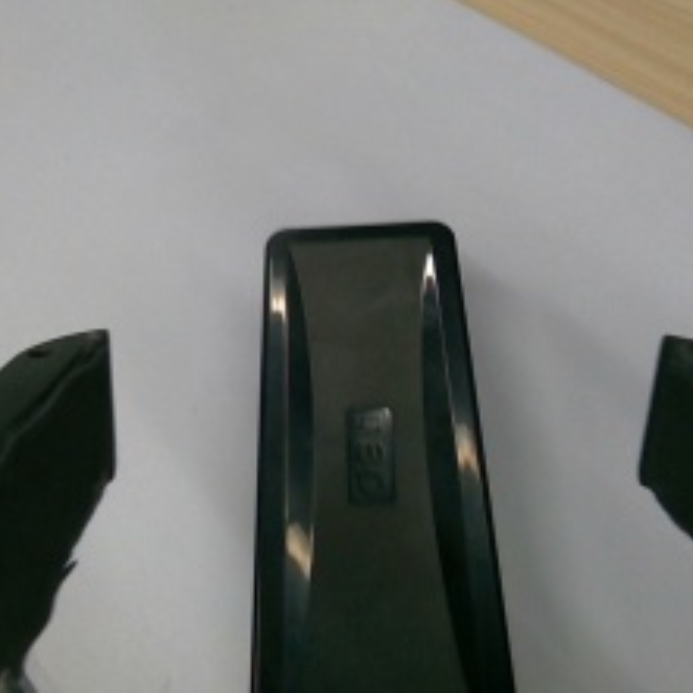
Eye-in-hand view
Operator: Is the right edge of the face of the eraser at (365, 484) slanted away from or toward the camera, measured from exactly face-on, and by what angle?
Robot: toward the camera by 1°
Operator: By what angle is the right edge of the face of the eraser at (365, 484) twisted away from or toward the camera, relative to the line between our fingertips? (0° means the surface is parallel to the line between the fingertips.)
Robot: toward the camera by 5°
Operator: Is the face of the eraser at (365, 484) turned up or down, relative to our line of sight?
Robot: up
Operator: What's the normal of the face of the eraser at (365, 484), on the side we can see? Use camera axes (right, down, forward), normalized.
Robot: x=-0.04, y=-0.45, z=-0.89
